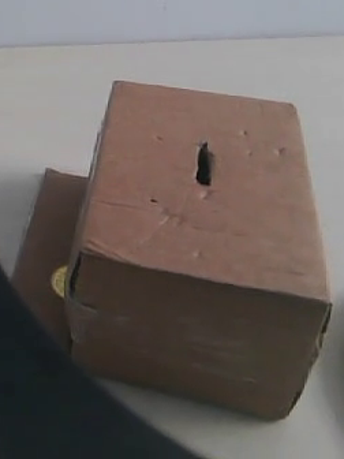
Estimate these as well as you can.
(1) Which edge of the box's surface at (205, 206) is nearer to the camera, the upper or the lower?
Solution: Lower
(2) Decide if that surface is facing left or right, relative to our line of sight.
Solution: Right
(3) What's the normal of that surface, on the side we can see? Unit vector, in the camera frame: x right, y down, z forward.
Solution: (0.14, -0.71, -0.69)
